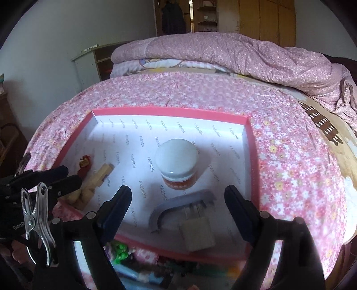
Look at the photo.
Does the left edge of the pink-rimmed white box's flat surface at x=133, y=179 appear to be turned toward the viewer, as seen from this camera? No
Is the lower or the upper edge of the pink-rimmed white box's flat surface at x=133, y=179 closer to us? The lower edge
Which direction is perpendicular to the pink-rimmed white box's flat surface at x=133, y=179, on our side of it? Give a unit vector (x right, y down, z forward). (-0.10, -0.62, -0.78)
